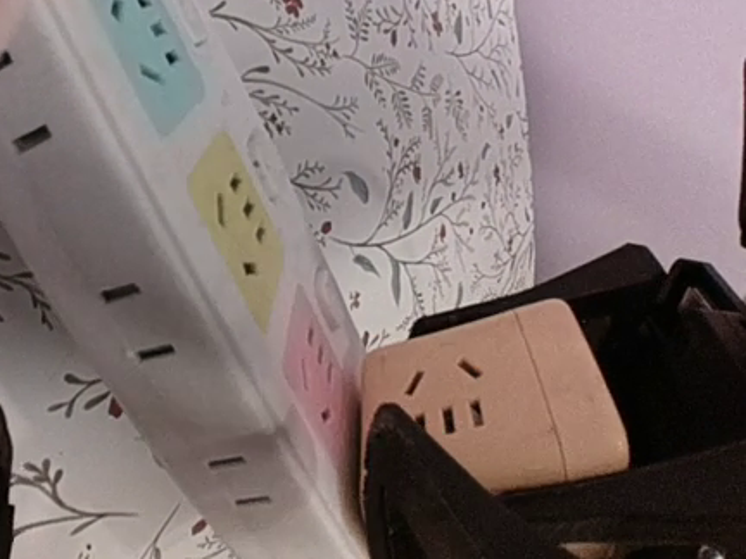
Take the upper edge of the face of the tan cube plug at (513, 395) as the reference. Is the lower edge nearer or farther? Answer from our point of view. nearer
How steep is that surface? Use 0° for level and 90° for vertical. 88 degrees
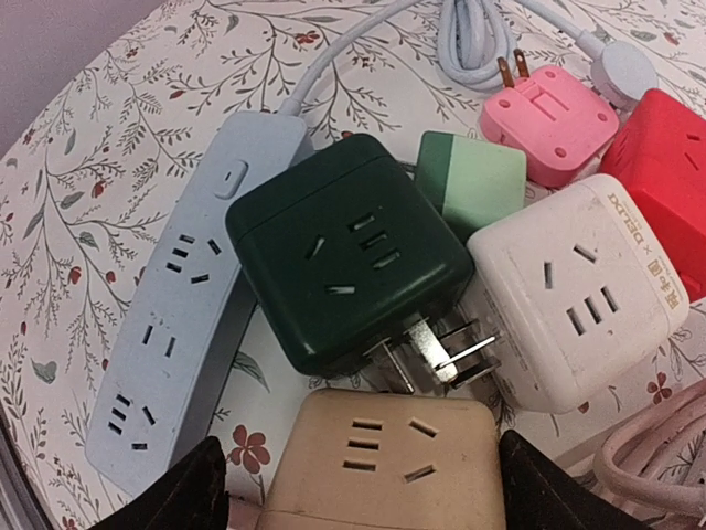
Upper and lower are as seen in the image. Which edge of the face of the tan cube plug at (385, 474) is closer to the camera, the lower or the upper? the lower edge
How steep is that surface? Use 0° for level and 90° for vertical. 42 degrees
